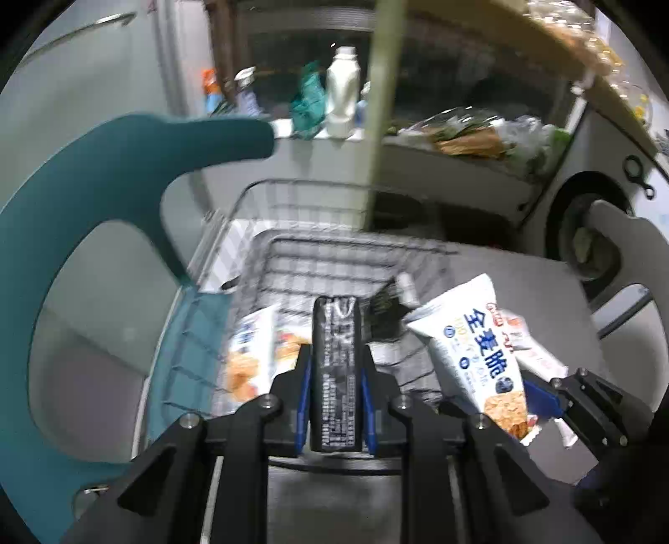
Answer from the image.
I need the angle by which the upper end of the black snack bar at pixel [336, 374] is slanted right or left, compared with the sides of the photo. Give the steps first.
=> Ends: upper [335, 295]; lower [336, 452]
Result: 0 deg
